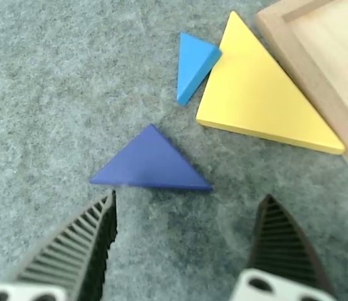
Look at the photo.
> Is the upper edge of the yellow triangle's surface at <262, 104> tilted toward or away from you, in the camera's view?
Away.
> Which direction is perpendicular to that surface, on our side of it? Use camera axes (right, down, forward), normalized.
(-0.20, -0.25, -0.95)
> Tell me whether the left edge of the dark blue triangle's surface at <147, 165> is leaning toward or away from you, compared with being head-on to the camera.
Away.
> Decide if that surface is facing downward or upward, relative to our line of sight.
Up.
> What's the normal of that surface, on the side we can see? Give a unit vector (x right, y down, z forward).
(-0.22, -0.23, -0.95)
